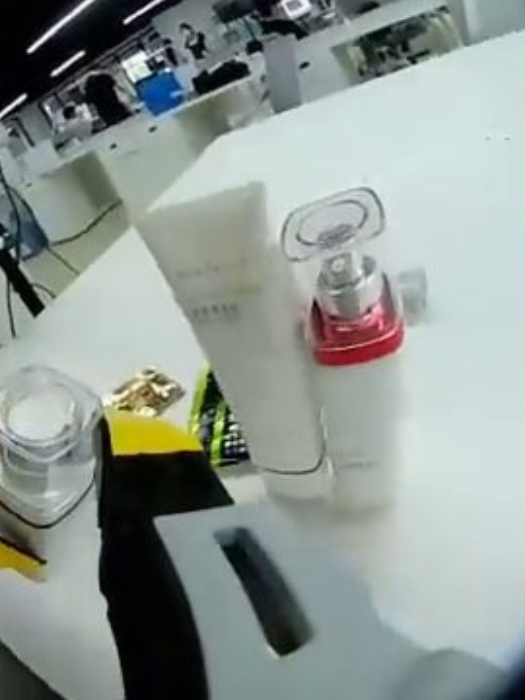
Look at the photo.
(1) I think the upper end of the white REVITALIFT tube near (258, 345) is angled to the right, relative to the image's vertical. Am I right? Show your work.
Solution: Ends: upper (196, 189); lower (300, 504)
Result: Nope
